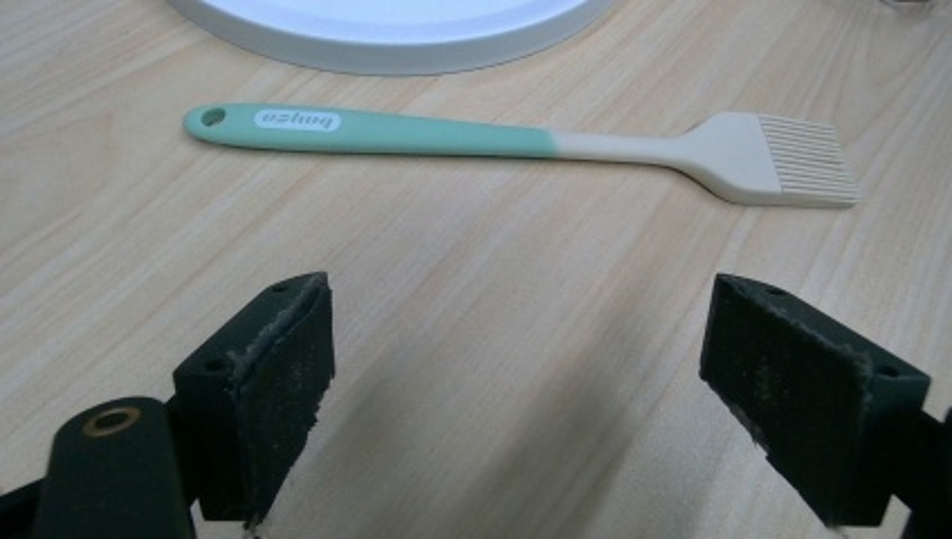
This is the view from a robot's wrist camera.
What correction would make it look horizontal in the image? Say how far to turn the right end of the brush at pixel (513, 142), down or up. Turn it 4° up.
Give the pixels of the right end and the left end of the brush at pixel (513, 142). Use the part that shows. (867, 167) and (185, 121)
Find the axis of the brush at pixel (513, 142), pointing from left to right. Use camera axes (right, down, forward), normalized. [1.00, 0.05, 0.06]
